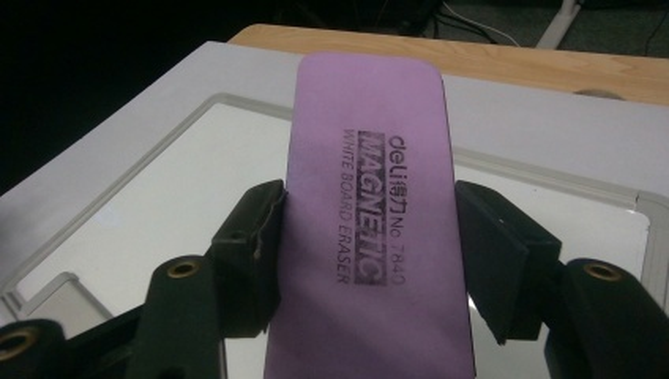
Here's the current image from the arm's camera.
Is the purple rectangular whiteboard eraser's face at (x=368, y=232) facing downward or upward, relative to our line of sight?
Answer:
Up.
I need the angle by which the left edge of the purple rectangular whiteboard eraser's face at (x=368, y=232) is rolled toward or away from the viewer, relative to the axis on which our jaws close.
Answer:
0 degrees.
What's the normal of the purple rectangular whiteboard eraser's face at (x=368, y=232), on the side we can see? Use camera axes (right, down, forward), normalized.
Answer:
(0.00, -0.38, -0.93)
